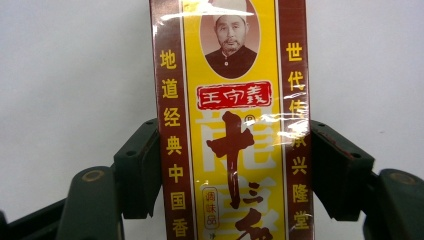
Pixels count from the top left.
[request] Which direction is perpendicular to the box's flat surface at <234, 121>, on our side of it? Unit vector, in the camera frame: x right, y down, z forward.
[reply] x=-0.01, y=0.05, z=-1.00
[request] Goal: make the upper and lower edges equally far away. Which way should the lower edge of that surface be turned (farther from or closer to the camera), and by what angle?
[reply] Turn it 3 degrees closer to the camera
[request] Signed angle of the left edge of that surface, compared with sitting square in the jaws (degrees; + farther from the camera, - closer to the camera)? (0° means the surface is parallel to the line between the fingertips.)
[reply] 0
